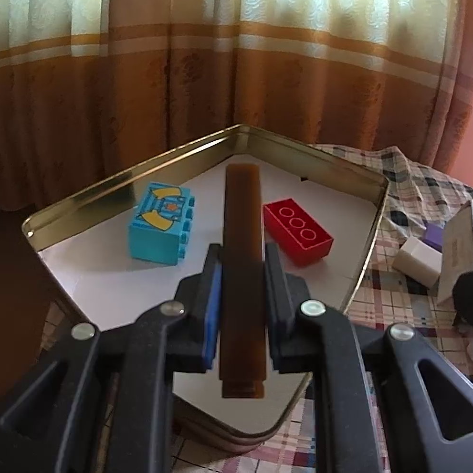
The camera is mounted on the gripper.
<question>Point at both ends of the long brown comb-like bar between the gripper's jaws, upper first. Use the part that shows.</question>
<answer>column 245, row 163 and column 243, row 398</answer>
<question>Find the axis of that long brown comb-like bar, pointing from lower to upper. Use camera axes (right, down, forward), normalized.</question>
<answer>(0.02, -0.91, 0.42)</answer>
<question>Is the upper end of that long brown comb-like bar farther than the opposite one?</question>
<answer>yes</answer>
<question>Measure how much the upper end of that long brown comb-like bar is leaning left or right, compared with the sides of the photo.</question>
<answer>0 degrees</answer>
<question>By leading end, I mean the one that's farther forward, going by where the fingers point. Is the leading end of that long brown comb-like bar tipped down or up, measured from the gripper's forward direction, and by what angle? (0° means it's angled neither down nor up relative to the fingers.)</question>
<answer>up by 39 degrees</answer>
